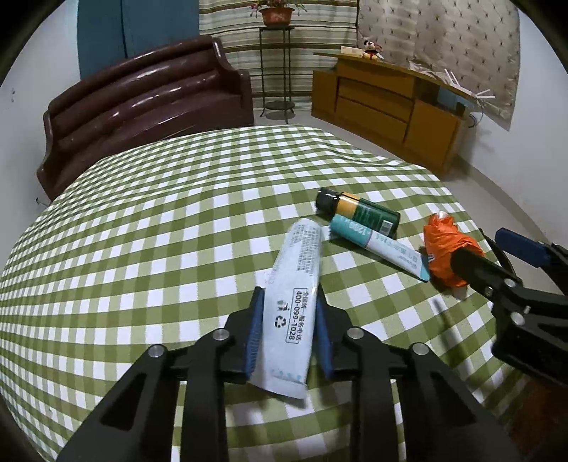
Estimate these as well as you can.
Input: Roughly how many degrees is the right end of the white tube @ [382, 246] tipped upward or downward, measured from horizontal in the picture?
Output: down by 26°
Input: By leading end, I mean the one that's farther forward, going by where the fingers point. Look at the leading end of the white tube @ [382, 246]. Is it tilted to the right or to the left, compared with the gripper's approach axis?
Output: left
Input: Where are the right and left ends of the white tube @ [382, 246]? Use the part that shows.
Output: [432, 272] and [331, 221]
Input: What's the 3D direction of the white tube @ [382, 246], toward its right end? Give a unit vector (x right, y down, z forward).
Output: [0.88, 0.42, -0.24]
